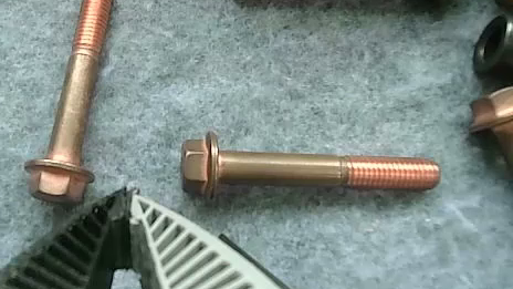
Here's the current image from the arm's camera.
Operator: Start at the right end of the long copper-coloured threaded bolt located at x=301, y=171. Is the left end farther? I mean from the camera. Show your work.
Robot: Ends: left x=181, y=166; right x=439, y=176
Axis, right to left (right, down, forward): [-0.97, -0.04, -0.25]
Result: No
